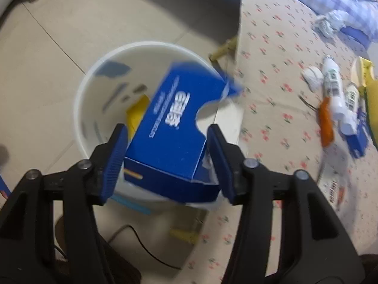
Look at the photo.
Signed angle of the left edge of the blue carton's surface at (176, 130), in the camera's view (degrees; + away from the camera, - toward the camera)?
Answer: -2
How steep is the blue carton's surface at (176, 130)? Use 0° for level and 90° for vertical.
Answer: 10 deg
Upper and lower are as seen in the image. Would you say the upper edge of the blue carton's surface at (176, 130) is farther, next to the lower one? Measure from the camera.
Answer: yep
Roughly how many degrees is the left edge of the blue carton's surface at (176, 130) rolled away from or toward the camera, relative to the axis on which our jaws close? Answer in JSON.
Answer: {"direction": "away", "degrees": 2}
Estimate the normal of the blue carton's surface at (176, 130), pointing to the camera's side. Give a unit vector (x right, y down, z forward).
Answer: [0.09, -0.22, -0.97]
